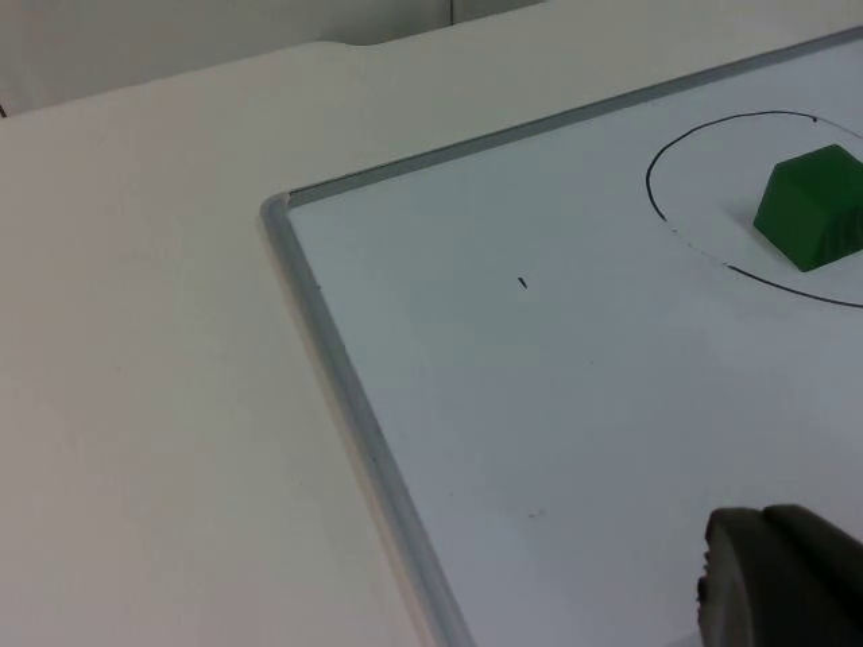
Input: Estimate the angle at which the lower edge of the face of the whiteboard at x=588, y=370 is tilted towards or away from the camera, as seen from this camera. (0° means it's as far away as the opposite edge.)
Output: Towards the camera by 39 degrees
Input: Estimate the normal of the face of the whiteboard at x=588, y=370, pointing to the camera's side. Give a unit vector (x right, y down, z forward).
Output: [-0.05, -0.67, -0.74]
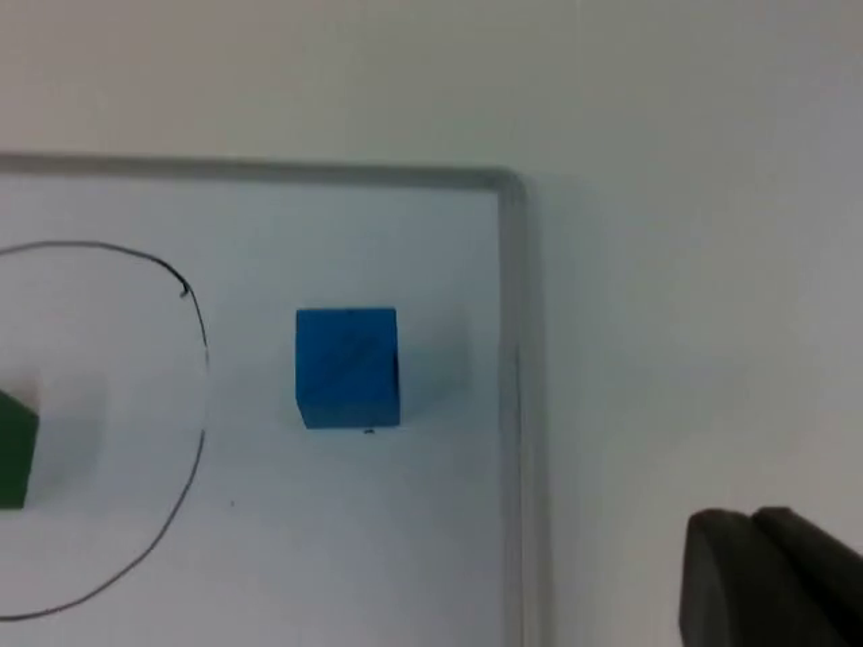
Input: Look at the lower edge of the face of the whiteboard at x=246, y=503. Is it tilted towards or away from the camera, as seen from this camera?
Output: Towards the camera
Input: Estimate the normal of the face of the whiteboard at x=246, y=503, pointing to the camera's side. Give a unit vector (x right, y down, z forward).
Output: [0.01, -0.43, -0.90]
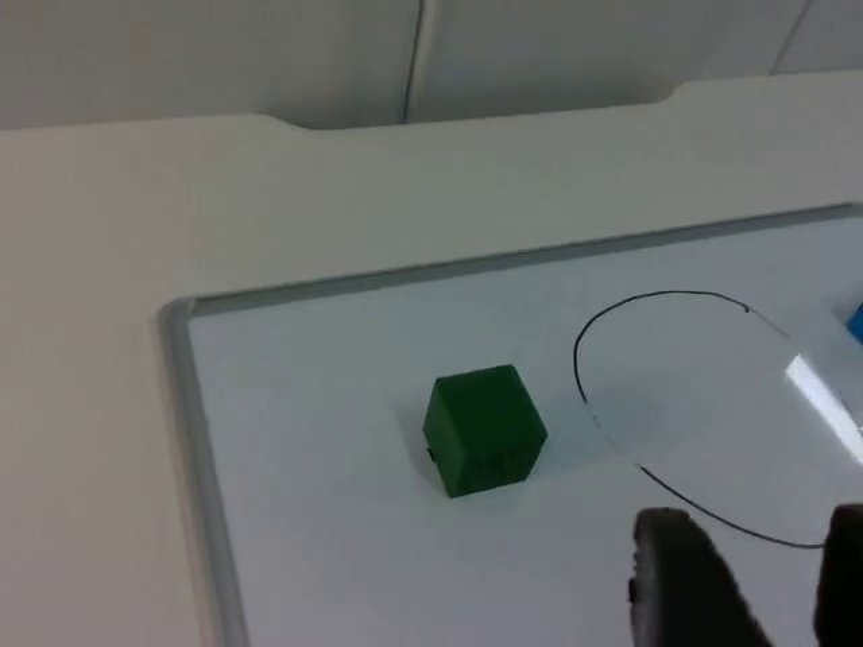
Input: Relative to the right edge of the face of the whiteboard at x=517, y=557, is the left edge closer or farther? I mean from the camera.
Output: Closer
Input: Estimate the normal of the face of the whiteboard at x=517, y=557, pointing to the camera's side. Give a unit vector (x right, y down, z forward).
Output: [0.15, -0.66, -0.74]
